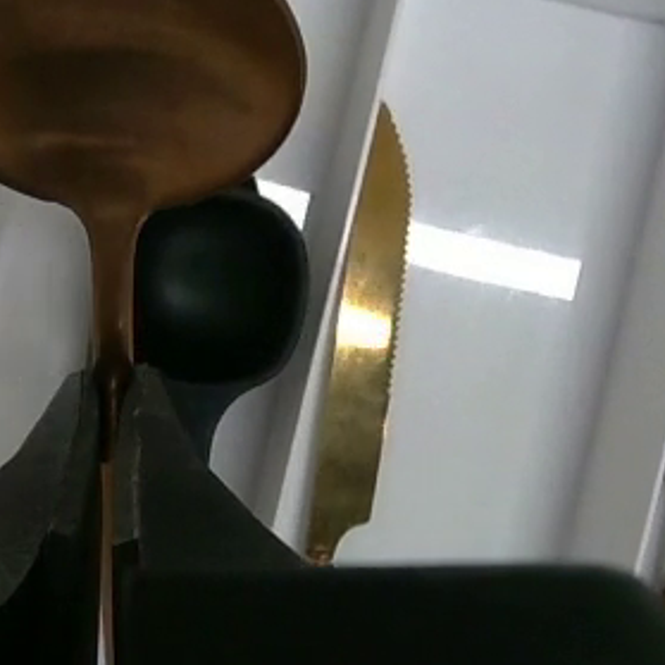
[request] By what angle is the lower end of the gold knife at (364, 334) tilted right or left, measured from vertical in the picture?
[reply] 8° left.
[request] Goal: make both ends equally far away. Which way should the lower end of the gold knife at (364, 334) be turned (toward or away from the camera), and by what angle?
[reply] Turn it 1° toward the camera.
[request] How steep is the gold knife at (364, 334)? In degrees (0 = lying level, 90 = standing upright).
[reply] 2°.
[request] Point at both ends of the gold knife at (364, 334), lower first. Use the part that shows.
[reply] (333, 564) and (394, 106)
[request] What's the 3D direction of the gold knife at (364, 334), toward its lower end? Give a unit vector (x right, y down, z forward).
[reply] [-0.14, 0.99, 0.01]
